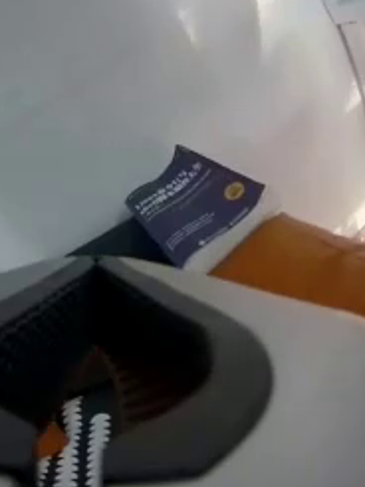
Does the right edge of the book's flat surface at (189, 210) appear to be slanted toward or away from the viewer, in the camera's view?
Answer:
Toward the viewer.
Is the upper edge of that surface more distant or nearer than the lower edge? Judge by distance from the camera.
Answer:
More distant.
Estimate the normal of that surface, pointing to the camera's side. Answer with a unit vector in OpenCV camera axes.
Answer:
(-0.41, -0.64, -0.65)
